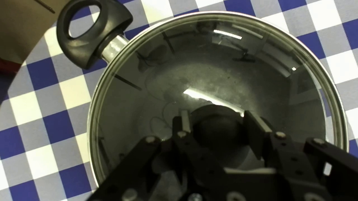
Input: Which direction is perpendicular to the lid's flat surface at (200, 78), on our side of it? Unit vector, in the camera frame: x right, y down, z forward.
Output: [-0.05, -0.02, -1.00]
